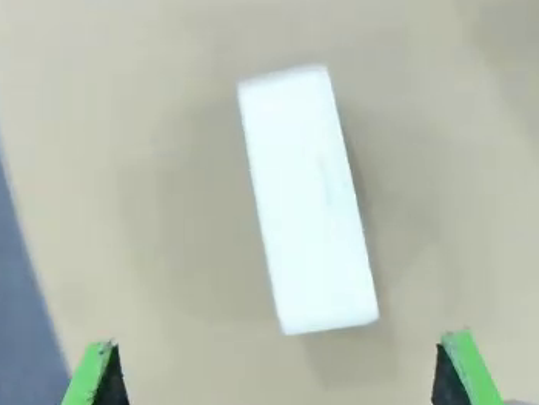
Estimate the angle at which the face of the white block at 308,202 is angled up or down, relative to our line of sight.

7° up

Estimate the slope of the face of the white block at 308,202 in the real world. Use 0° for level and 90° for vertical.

1°

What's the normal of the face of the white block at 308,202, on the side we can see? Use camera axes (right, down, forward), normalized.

[-0.11, -0.13, -0.99]

